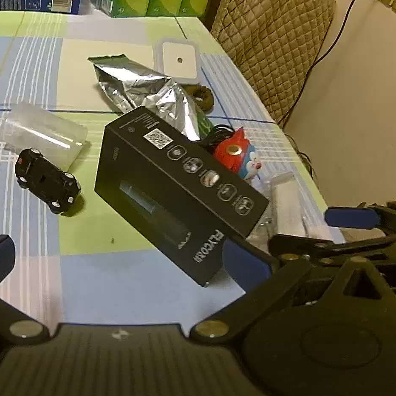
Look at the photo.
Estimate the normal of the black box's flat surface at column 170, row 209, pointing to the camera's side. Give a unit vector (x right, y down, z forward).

x=-0.52, y=0.51, z=-0.68

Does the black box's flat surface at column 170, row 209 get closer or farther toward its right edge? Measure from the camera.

closer

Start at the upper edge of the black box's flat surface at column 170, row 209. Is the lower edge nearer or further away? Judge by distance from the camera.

further away

